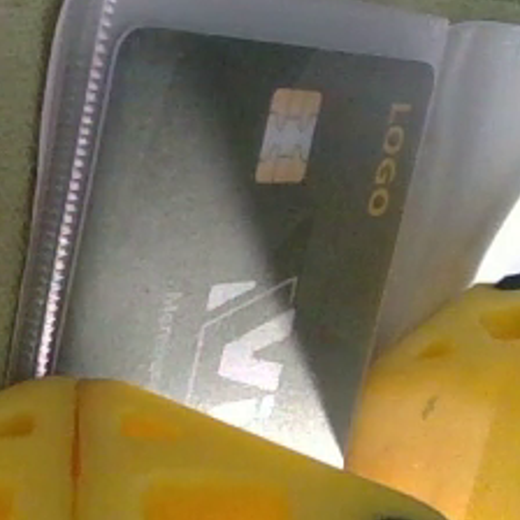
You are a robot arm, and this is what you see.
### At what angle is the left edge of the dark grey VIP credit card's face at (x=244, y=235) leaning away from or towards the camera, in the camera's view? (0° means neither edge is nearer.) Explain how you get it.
Normal (right, down, forward): x=0.72, y=0.36, z=-0.59
Result: 50° towards

